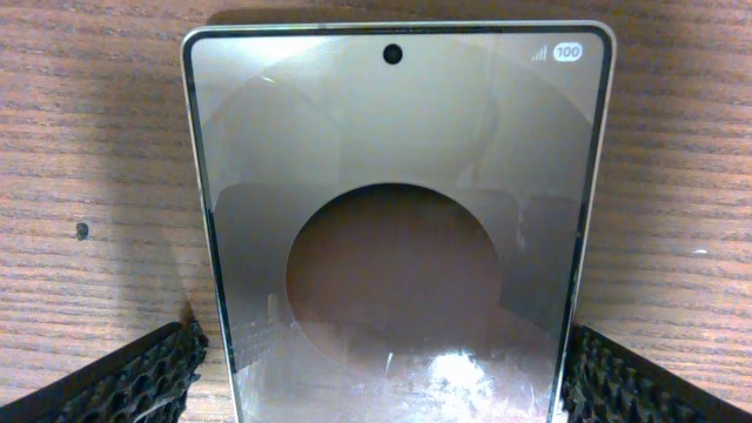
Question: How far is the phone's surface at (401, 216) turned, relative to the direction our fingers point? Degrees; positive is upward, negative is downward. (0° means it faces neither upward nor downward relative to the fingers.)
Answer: 6

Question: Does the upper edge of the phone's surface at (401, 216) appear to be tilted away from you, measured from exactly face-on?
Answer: No.

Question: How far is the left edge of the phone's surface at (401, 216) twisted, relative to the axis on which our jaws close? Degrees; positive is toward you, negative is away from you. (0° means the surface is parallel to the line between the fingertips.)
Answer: 0

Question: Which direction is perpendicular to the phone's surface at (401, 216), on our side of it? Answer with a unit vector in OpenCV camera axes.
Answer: x=-0.01, y=0.34, z=-0.94

